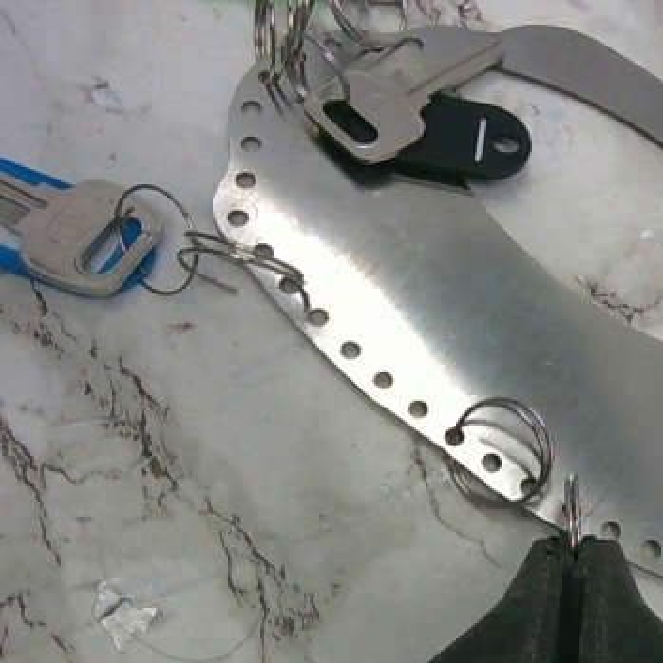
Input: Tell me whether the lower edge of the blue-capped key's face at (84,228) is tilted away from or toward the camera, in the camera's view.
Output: toward
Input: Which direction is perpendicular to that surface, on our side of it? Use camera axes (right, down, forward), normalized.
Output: [-0.06, -0.48, -0.87]
